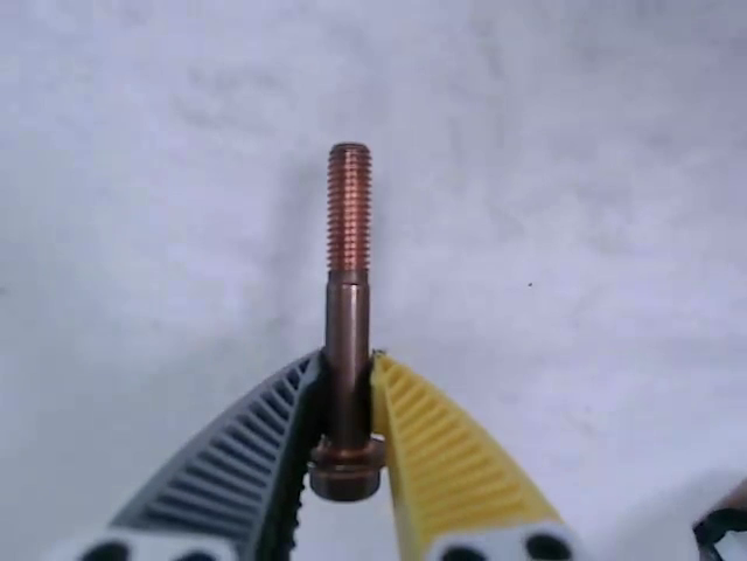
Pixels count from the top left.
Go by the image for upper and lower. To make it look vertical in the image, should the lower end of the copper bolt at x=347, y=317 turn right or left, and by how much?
0 deg

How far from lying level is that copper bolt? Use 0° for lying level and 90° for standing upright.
20 deg

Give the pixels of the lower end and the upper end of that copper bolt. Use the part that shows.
x=346, y=500 and x=348, y=144

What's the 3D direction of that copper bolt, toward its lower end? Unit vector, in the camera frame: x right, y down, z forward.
[-0.01, 1.00, 0.06]

